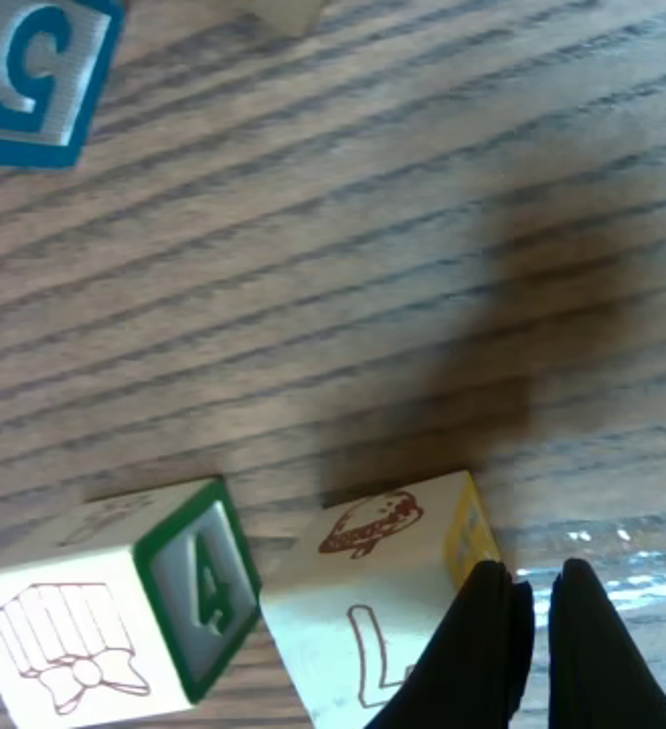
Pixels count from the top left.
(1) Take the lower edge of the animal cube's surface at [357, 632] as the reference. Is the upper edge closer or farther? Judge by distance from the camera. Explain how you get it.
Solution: Normal (right, down, forward): (-0.31, 0.18, -0.93)
Result: Closer
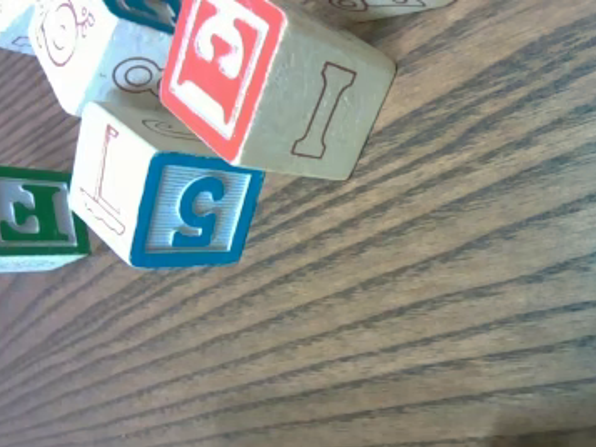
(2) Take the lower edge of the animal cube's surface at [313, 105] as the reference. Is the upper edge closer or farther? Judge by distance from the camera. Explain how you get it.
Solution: Normal (right, down, forward): (0.57, 0.52, -0.64)
Result: Closer
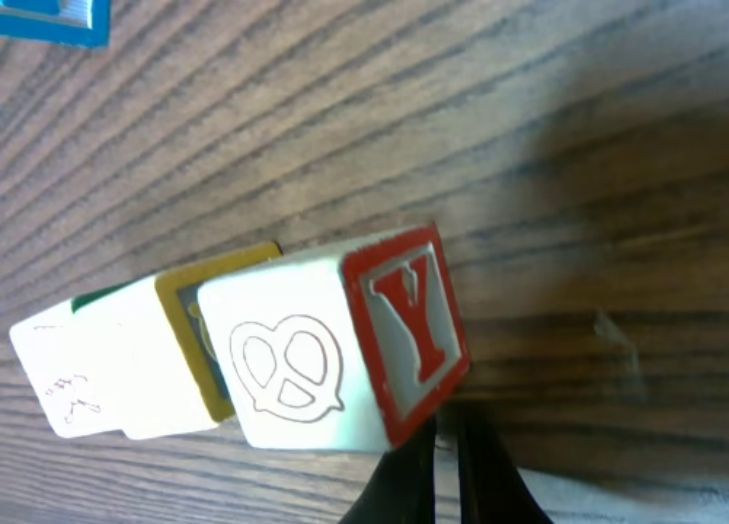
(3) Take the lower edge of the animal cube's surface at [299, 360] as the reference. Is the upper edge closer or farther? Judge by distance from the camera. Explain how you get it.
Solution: Normal (right, down, forward): (-0.53, 0.21, -0.82)
Result: Closer
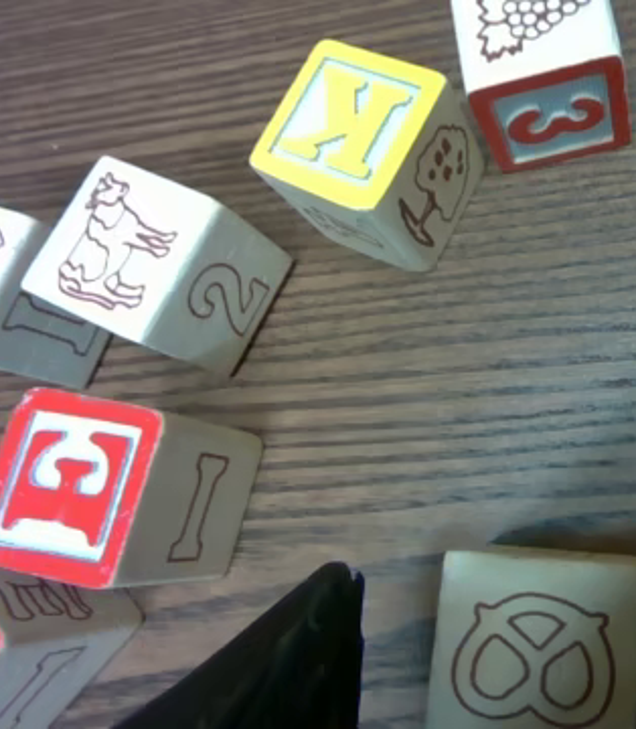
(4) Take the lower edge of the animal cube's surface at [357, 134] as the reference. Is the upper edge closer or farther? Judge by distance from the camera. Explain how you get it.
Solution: Normal (right, down, forward): (-0.47, -0.24, -0.85)
Result: Farther
